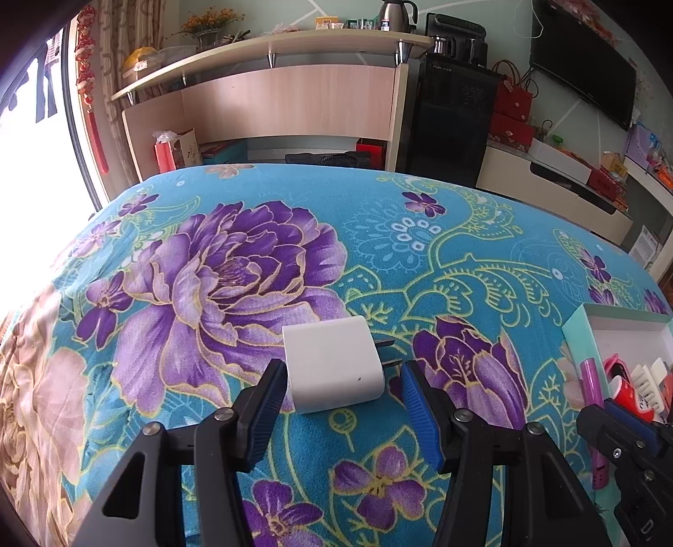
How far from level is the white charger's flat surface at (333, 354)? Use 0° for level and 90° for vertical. 2 degrees
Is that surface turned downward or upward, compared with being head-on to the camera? up
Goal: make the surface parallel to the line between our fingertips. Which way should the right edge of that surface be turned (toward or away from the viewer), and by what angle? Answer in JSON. {"turn": "toward", "degrees": 2}
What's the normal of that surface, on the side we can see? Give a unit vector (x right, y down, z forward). [0.03, -0.74, -0.68]
